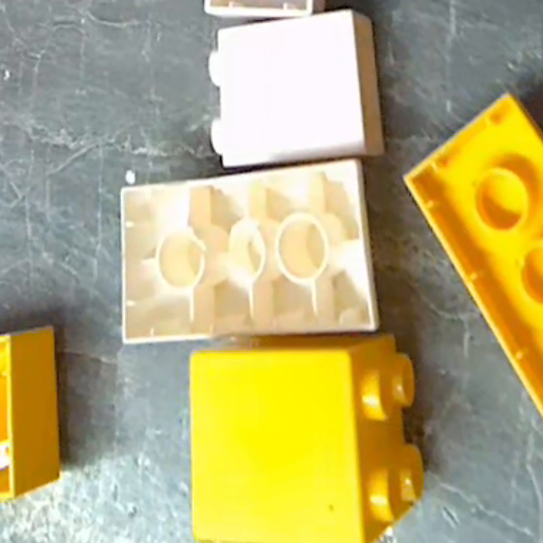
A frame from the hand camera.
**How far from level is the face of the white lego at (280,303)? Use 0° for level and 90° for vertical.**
1°

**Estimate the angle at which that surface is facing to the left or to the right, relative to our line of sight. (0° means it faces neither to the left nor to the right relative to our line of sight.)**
24° left

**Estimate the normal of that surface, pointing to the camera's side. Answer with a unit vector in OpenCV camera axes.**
x=-0.42, y=0.05, z=-0.91

